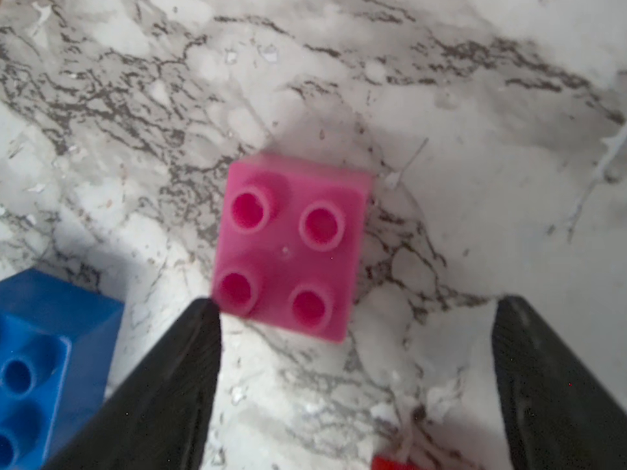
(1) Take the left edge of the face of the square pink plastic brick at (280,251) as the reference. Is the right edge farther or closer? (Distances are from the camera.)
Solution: closer
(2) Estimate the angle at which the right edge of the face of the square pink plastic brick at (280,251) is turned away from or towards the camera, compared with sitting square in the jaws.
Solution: 8° towards
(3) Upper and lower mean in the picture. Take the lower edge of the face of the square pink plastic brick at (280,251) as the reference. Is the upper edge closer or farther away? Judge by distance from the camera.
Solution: closer
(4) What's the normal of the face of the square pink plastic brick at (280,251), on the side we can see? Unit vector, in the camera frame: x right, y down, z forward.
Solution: (-0.21, 0.25, -0.95)
